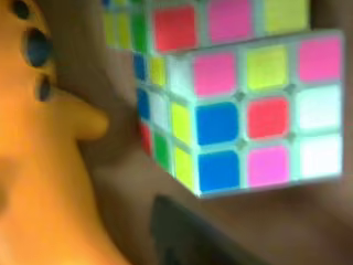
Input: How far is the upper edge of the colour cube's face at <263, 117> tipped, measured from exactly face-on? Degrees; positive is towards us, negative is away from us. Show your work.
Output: Normal (right, down, forward): x=0.41, y=0.27, z=-0.87
Result: 16
